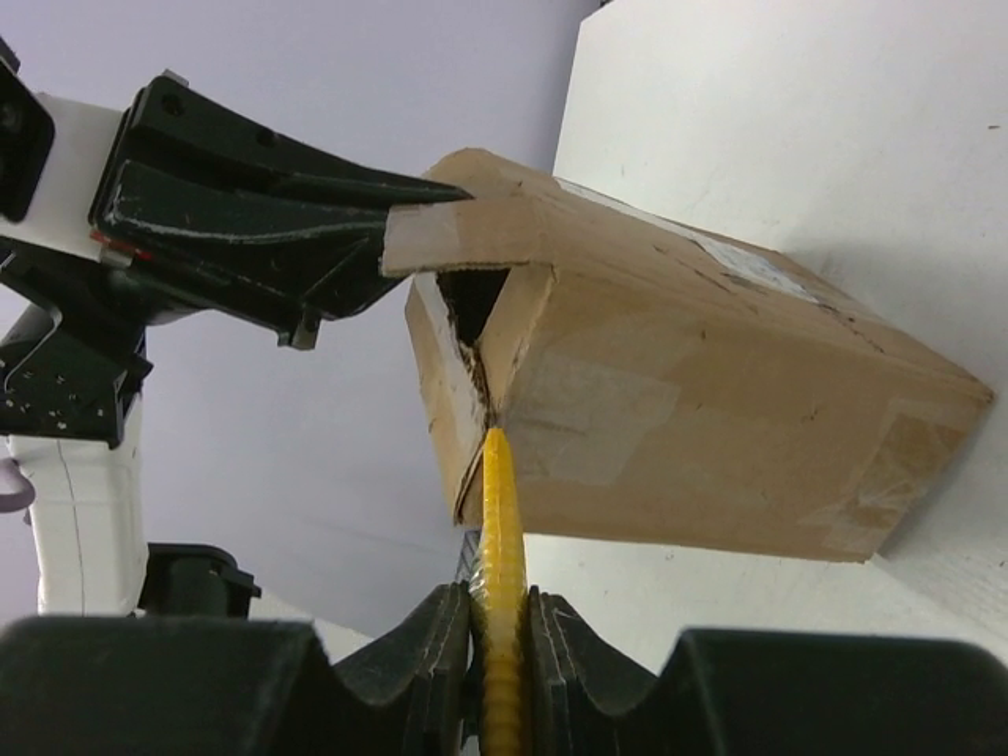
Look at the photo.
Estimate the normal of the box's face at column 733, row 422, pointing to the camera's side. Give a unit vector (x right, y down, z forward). [0.21, 0.49, -0.85]
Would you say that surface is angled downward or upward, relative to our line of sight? Downward.
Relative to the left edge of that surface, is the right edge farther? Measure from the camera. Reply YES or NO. YES
